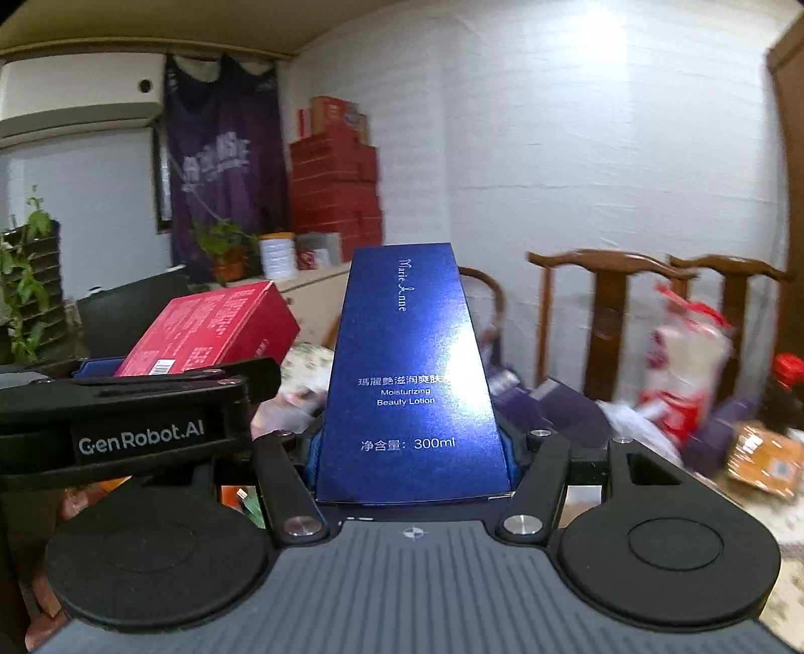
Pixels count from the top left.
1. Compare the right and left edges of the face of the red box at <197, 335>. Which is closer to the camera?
right
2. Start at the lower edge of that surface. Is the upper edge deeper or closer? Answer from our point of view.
deeper
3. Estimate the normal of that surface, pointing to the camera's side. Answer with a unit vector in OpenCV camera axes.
x=-0.27, y=-0.72, z=-0.64
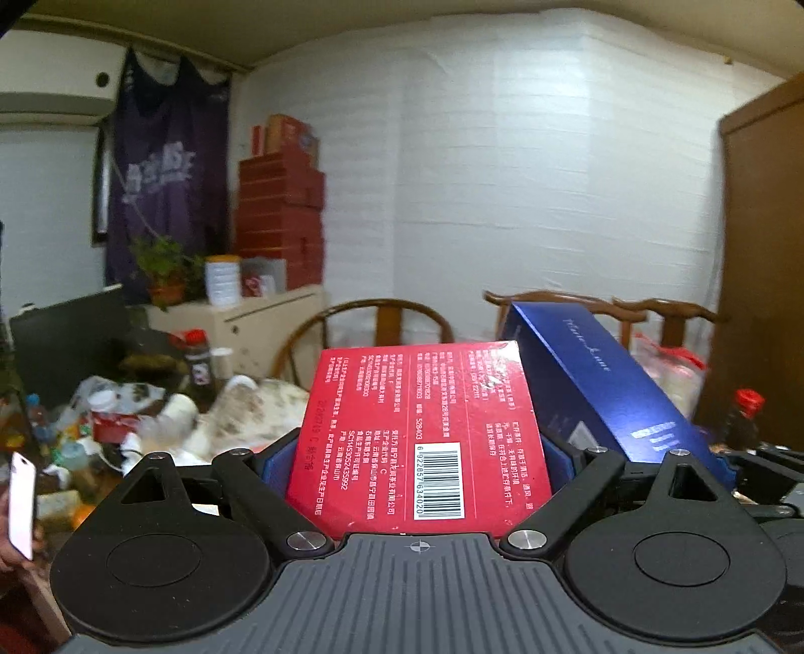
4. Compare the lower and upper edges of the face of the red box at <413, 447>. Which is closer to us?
lower
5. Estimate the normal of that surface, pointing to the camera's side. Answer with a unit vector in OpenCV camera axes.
x=-0.09, y=-0.82, z=-0.57
